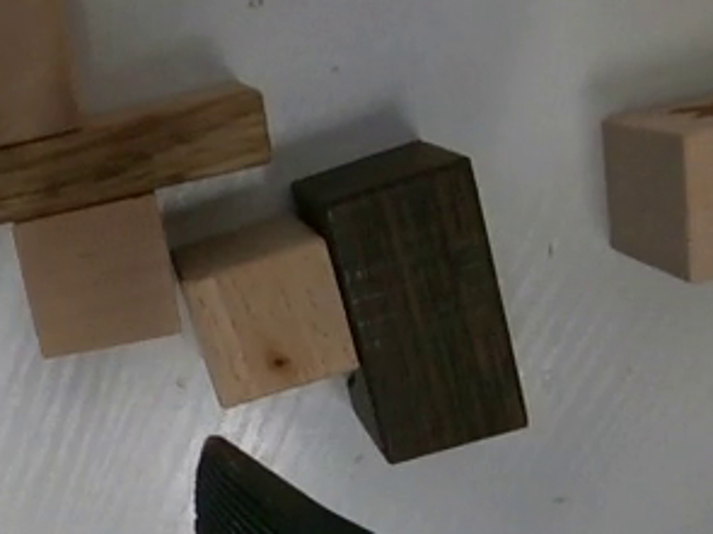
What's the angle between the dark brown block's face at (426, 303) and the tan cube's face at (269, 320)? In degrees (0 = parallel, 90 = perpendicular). 2°
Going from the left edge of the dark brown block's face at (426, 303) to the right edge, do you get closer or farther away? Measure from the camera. farther away
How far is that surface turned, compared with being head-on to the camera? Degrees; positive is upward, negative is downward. -16
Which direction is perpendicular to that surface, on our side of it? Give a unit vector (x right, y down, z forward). (0.29, 0.22, -0.93)
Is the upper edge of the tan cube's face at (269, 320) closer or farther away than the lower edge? closer
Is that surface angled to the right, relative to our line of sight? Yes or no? yes
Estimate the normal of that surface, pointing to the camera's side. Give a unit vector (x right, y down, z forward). (0.26, 0.24, -0.93)
